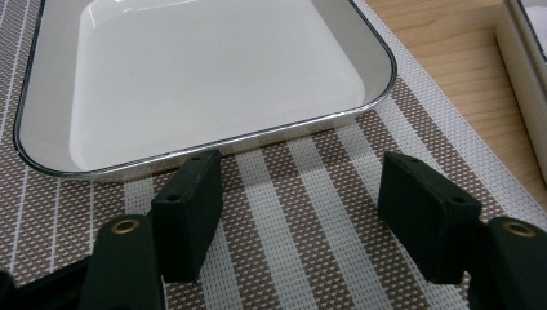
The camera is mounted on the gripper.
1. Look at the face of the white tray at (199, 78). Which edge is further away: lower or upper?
upper
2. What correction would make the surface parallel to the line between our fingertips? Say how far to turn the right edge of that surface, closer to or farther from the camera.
turn it 2° farther from the camera
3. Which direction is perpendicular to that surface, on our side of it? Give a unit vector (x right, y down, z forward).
x=-0.04, y=-0.48, z=-0.88
